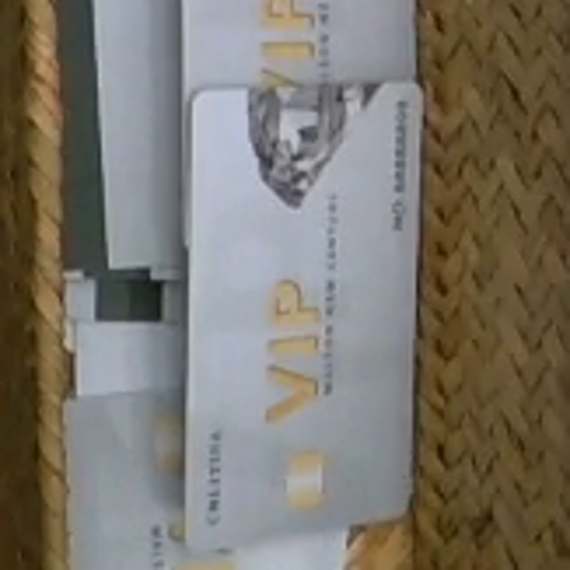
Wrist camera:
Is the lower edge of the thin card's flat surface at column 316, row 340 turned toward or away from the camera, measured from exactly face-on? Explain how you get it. Normal (right, down, forward): (0.53, 0.12, -0.84)
Result: Away
